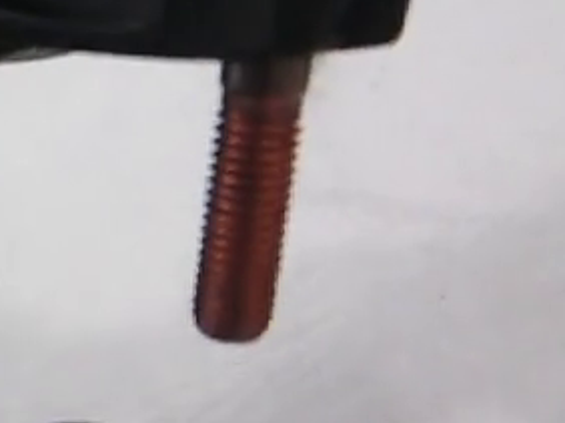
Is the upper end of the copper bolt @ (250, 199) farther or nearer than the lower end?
Nearer.
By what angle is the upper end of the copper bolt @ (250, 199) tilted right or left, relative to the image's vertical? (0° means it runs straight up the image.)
Right by 8 degrees.
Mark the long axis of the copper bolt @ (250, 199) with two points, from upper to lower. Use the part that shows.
(269, 52) and (231, 342)
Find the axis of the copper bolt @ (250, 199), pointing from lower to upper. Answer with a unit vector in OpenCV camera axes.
x=0.13, y=-0.94, z=-0.33
